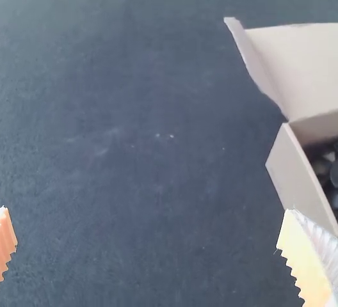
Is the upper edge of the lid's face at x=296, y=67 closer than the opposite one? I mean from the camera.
no
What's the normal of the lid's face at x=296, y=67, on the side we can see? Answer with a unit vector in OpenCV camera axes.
[-0.03, -0.42, -0.91]
